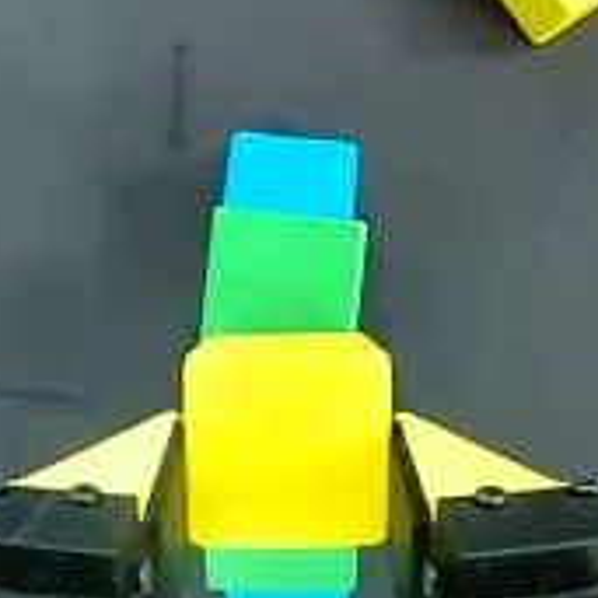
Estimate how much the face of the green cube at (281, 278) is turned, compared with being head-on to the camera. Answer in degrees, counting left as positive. 2
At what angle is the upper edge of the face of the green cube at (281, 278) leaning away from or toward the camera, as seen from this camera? Toward by 2 degrees.
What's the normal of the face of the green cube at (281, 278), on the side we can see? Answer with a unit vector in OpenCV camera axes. (-0.02, 0.05, -1.00)
